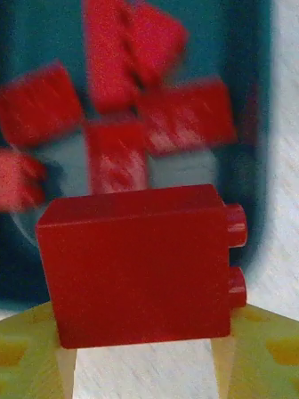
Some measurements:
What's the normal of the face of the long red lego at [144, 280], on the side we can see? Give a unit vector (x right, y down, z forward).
[0.05, 0.33, -0.94]
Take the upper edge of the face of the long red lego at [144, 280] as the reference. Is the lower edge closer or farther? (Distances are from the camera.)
Farther
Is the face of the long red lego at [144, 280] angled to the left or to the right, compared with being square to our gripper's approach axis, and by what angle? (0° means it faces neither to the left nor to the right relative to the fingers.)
2 deg to the right
